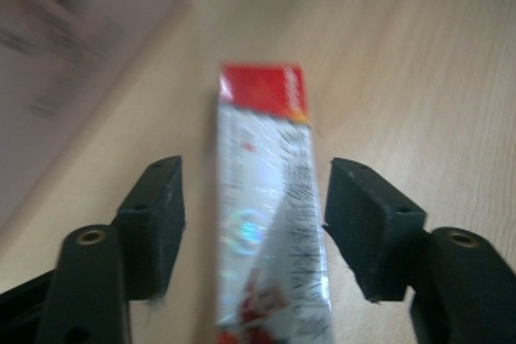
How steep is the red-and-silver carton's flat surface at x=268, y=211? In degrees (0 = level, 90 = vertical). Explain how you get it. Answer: Normal (right, down, forward): (0.10, -0.42, -0.90)
Up: (0.09, -0.39, -0.92)
Result: 2°
